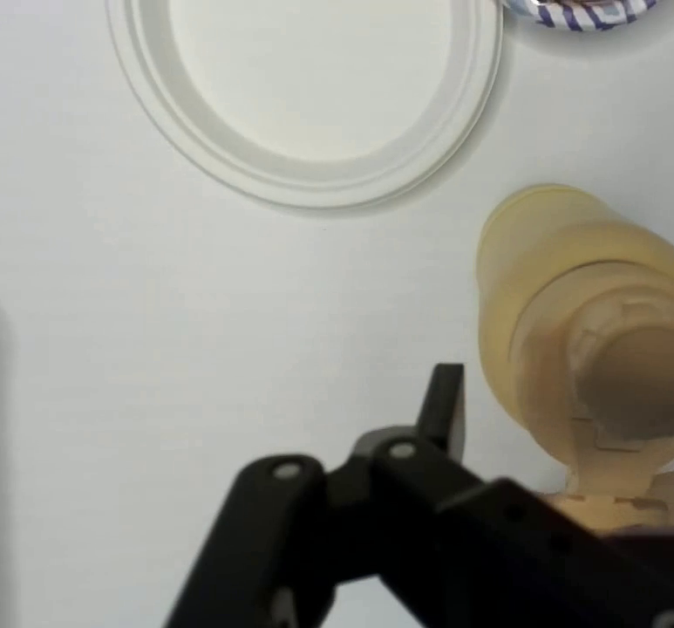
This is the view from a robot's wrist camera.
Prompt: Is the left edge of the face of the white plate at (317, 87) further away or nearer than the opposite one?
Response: Further away

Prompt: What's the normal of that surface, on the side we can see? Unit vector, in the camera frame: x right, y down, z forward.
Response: (-0.23, 0.26, -0.94)

